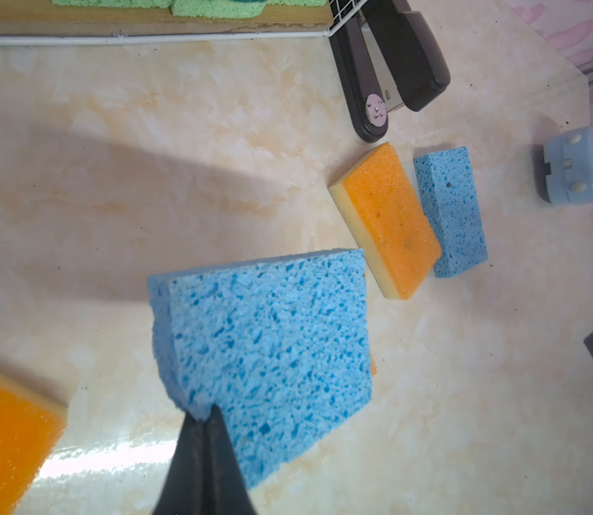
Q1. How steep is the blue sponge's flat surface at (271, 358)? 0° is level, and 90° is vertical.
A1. 8°

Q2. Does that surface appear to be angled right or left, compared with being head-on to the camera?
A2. Right

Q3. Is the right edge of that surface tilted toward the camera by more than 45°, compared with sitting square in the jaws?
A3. No

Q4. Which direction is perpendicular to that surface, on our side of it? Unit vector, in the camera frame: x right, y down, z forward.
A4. (0.74, -0.08, -0.67)

